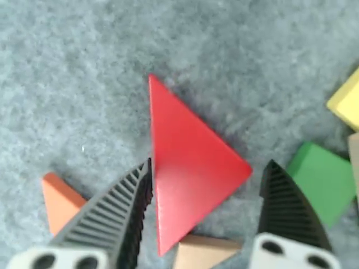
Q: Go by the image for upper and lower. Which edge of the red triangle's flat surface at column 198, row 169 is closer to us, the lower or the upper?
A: the upper edge
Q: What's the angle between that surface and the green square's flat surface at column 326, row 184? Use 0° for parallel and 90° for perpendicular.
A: 6°
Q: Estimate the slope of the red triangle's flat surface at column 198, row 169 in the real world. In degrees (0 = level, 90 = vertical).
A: 2°
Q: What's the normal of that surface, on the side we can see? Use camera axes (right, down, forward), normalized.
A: (-0.01, 0.22, -0.98)
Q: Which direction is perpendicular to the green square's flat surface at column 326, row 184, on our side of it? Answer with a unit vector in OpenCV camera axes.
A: (0.03, 0.31, -0.95)
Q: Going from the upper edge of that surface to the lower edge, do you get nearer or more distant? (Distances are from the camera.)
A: more distant
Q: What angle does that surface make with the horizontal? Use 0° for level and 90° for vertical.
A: 4°
